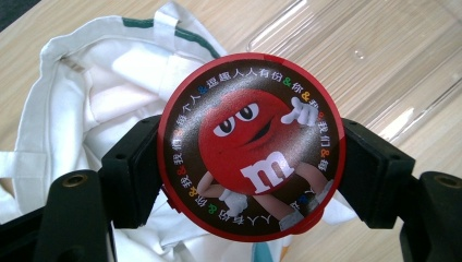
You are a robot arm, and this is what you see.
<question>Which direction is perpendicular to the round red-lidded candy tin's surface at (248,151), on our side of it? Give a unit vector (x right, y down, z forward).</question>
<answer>x=-0.01, y=0.00, z=-1.00</answer>
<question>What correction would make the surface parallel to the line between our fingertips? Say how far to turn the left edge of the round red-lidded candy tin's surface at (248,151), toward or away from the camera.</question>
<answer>turn it toward the camera by 1°</answer>
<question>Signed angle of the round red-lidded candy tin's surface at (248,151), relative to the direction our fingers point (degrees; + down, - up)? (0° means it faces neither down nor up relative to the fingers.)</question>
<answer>-17</answer>
